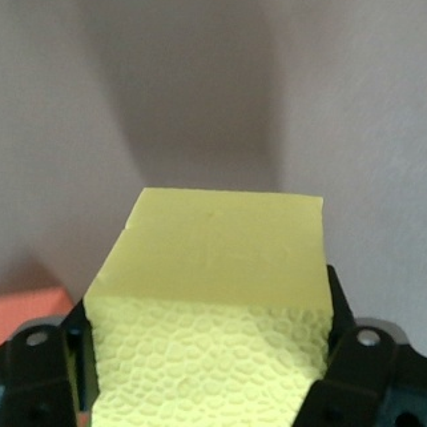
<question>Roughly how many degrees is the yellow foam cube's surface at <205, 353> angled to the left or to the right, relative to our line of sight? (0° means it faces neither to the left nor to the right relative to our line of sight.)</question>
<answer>To the left by 11 degrees.</answer>
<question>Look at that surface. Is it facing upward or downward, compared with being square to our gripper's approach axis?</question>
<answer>Downward.</answer>
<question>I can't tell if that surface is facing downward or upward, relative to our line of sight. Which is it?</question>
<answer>Downward.</answer>
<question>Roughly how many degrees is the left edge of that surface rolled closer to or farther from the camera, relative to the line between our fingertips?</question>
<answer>Farther from the camera by 4 degrees.</answer>
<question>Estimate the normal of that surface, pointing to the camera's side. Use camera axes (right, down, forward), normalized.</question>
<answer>[-0.13, 0.44, -0.89]</answer>
